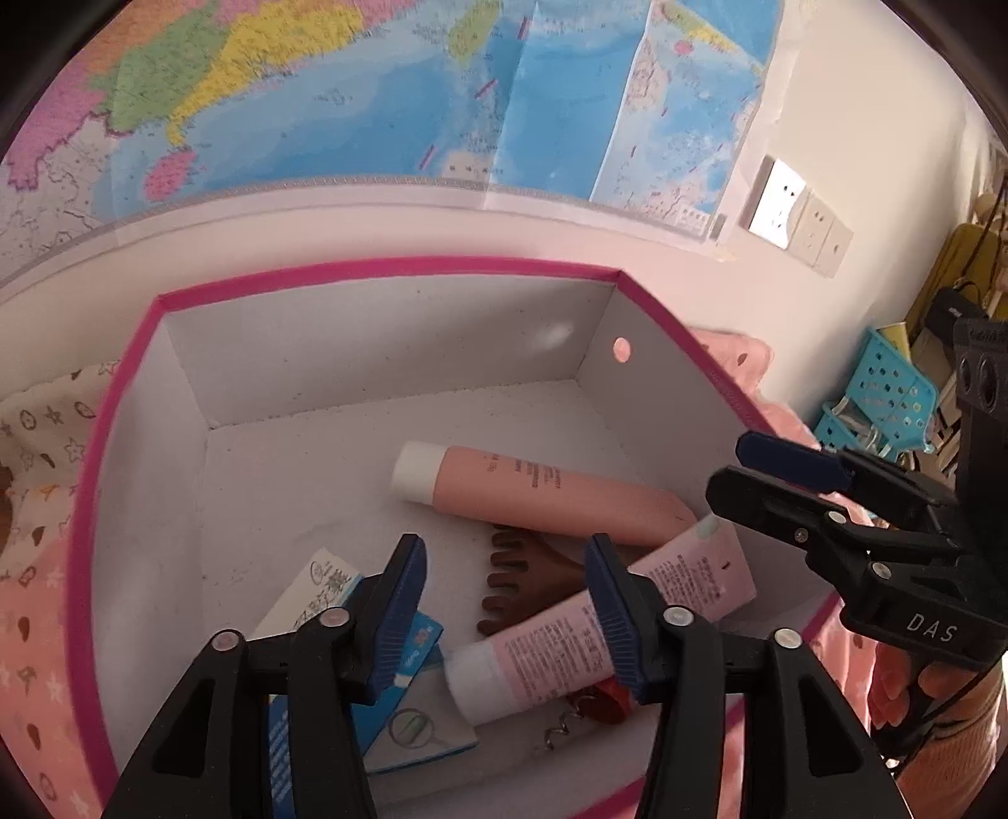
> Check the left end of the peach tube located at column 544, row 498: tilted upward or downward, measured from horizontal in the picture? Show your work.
Ends: left column 394, row 466; right column 694, row 526
Result: Up.
